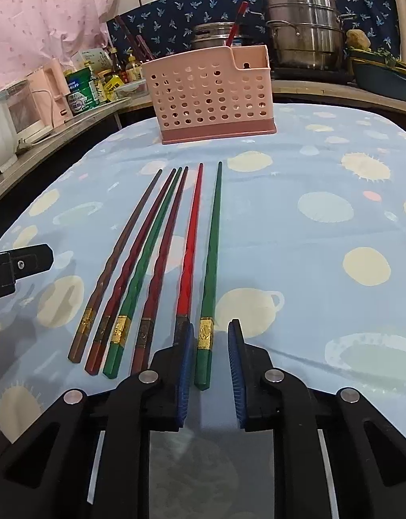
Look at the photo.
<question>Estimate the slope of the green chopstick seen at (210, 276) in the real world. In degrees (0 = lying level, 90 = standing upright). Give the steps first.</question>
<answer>Ends: upper (220, 162); lower (201, 390)
Axis, lower to upper (right, down, forward): (0.09, -0.72, 0.68)
Up: (-0.20, -0.68, -0.71)
Result: 1 deg</answer>
